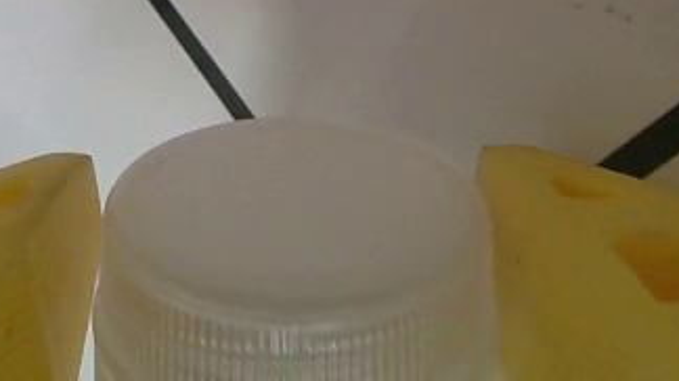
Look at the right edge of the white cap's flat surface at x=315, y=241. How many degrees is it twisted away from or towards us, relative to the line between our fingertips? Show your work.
Normal (right, down, forward): x=0.01, y=-0.82, z=-0.57
Line between the fingertips: x=1.00, y=-0.03, z=0.06
Result: 0°
